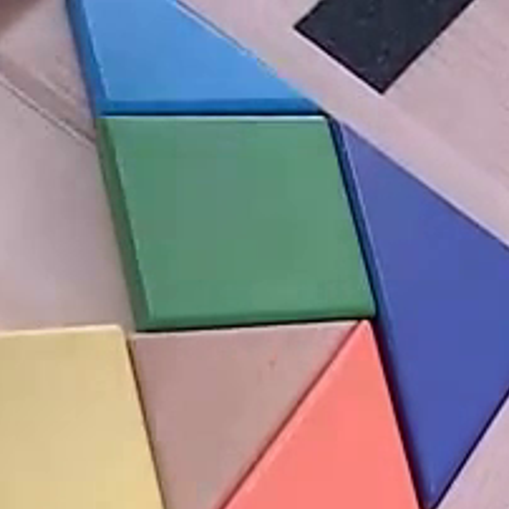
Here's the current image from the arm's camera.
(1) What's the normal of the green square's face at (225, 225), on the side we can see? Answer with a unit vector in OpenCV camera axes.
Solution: [0.16, -0.54, -0.83]
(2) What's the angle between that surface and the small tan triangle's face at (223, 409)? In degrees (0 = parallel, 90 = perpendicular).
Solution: 1 degree
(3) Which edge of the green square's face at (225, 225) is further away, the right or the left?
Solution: right
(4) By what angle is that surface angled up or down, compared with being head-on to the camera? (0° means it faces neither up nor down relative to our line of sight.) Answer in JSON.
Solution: {"direction": "up", "degrees": 34}
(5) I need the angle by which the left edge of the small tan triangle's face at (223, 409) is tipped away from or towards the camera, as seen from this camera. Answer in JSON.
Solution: {"direction": "towards", "degrees": 9}
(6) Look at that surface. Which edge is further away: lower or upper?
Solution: upper
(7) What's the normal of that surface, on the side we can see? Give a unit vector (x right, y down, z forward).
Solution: [0.18, -0.53, -0.83]
